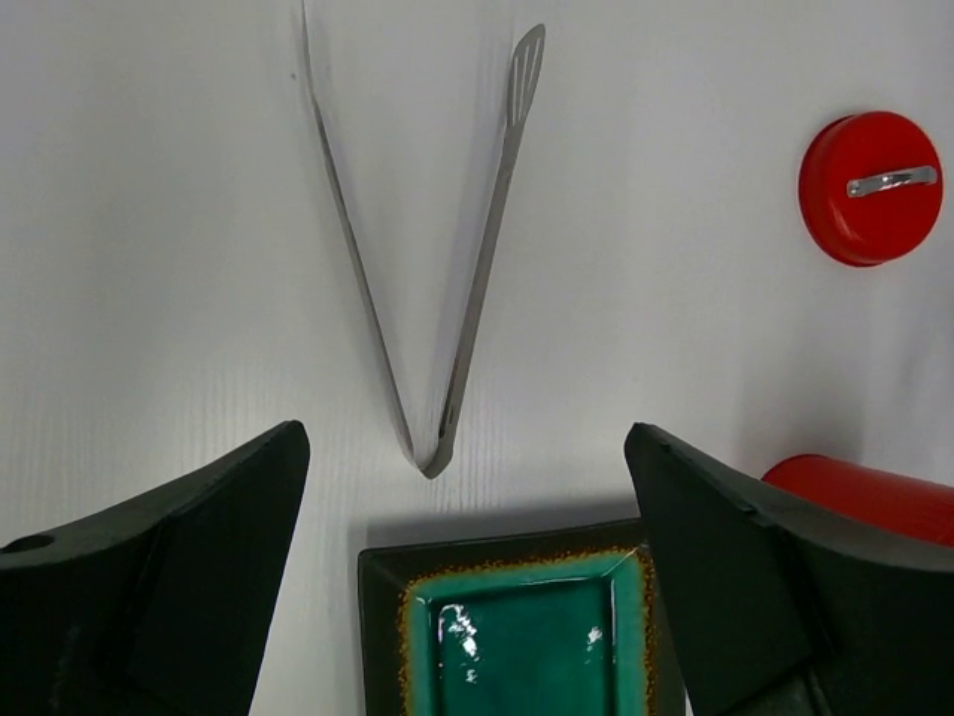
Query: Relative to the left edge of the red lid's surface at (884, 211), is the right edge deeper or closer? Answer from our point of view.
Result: Deeper.
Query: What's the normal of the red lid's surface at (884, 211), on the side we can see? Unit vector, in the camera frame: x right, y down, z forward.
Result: (0.20, 0.03, -0.98)
